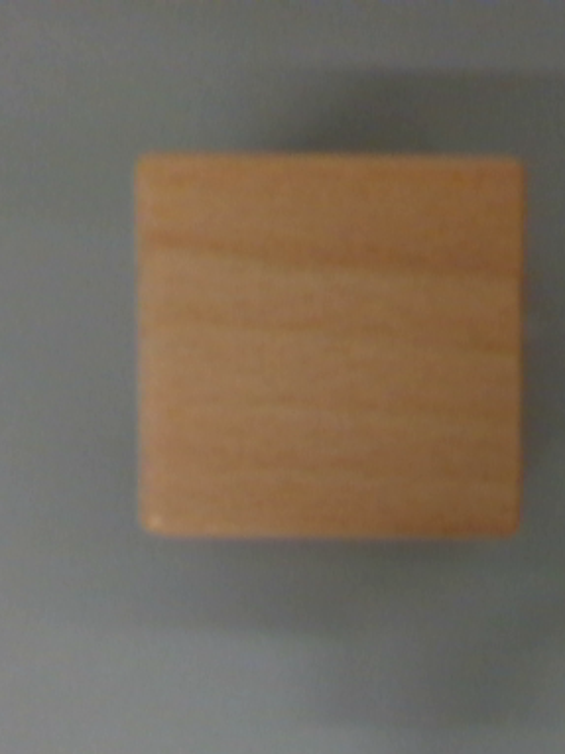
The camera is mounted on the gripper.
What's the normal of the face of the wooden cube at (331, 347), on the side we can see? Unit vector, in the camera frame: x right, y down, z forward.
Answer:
[-0.08, -0.03, -1.00]
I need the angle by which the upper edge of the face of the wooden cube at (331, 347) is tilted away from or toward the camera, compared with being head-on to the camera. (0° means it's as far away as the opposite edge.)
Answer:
Away from the camera by 3 deg
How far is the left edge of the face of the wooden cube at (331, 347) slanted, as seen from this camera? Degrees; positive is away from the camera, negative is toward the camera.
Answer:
2
